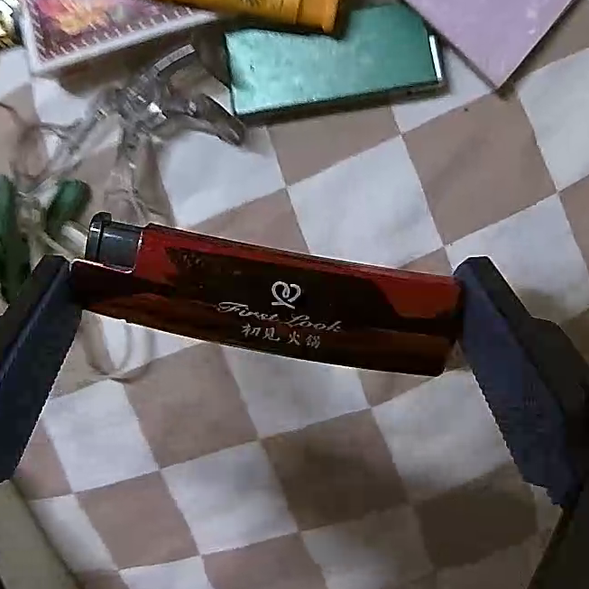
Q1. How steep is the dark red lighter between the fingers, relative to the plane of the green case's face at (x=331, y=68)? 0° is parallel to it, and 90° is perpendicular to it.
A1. 4 deg

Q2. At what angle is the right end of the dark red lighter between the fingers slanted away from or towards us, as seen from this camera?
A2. 3 deg towards

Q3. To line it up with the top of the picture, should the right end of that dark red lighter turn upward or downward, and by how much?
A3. Turn it 12 deg up

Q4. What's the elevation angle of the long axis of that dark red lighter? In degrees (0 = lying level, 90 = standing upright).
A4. 6 deg

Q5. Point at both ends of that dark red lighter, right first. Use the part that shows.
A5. (x=462, y=335) and (x=73, y=252)

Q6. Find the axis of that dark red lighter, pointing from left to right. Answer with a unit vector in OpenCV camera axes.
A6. [0.98, 0.20, 0.00]

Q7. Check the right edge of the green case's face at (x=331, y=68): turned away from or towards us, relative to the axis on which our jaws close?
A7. Towards

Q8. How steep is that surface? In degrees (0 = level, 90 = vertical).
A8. 4 deg

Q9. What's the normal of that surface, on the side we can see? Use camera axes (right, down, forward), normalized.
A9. [-0.12, 0.23, -0.97]

